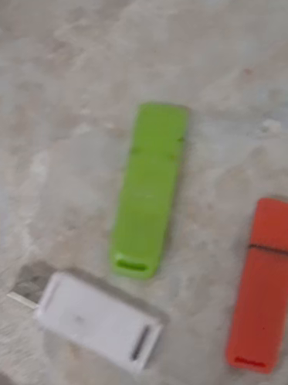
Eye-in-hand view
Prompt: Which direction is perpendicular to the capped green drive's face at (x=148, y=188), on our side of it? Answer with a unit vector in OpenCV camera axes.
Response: x=-0.01, y=-0.40, z=-0.92

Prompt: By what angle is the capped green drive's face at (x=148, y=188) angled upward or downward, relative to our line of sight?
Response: up by 24°

